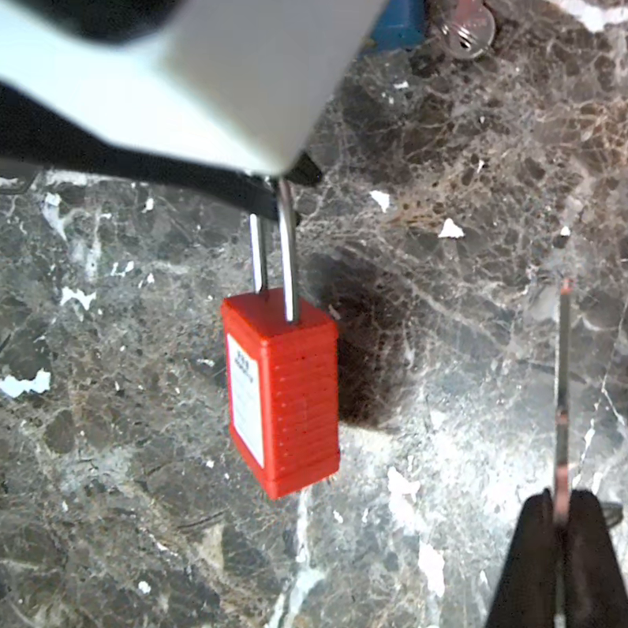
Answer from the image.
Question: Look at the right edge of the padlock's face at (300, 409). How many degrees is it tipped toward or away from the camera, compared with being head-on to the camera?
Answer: away by 20°

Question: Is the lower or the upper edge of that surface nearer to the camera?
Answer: upper

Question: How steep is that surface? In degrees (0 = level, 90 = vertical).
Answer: 59°

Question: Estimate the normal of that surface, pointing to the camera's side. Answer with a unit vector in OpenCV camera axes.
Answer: (0.31, 0.32, -0.89)

